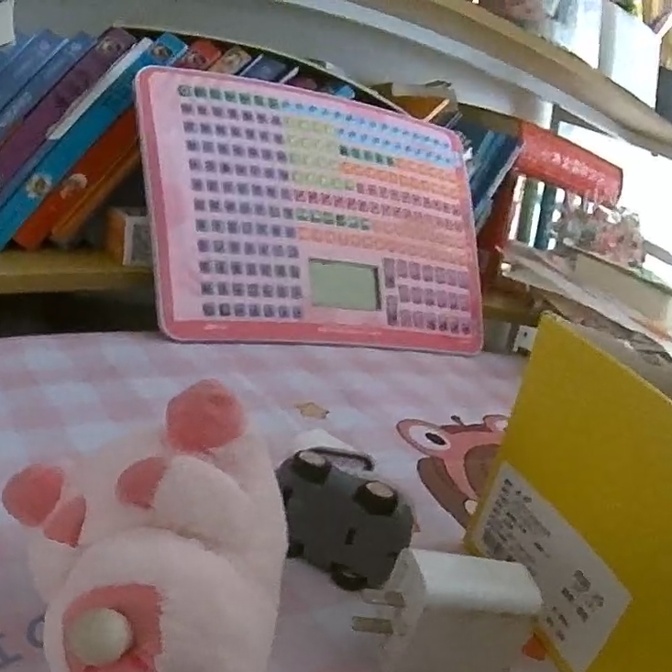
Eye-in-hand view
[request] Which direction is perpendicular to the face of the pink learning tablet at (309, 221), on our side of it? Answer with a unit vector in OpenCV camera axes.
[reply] x=0.58, y=-0.06, z=-0.81
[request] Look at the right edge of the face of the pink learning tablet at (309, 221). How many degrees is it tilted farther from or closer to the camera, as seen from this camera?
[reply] 34 deg farther.
